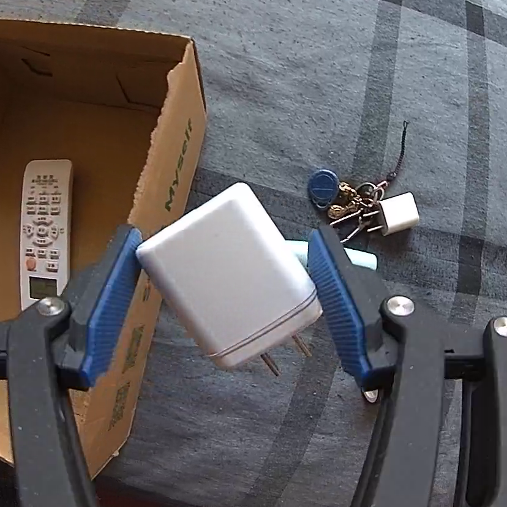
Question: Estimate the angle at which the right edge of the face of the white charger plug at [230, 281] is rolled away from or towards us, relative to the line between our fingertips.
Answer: towards us by 1 degree

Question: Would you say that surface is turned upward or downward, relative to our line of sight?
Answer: downward

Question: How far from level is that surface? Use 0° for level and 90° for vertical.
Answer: 11 degrees

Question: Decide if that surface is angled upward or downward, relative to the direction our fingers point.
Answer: upward

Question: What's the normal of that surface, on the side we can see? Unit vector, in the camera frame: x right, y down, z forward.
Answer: x=0.05, y=0.11, z=-0.99

